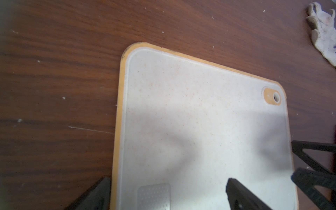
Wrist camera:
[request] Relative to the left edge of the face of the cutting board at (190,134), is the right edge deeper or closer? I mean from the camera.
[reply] deeper
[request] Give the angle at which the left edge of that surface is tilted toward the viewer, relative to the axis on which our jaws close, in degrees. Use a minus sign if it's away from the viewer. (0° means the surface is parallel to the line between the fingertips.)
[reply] 20
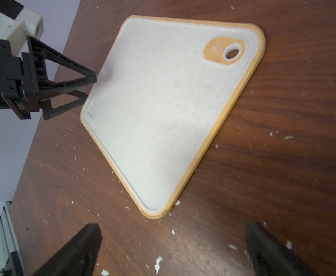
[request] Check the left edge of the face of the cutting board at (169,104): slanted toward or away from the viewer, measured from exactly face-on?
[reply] away
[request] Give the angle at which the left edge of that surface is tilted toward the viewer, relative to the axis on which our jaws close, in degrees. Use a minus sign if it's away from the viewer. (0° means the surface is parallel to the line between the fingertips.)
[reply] -35
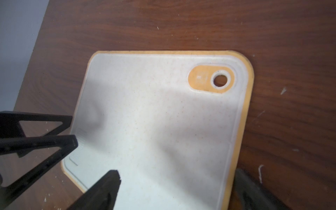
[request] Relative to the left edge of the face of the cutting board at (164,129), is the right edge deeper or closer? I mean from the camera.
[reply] closer
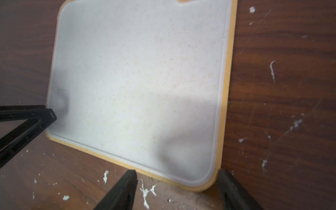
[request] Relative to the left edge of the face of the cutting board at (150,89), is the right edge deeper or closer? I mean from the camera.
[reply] closer
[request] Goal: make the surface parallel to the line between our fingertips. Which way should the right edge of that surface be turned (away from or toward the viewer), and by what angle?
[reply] turn it away from the viewer by 21°
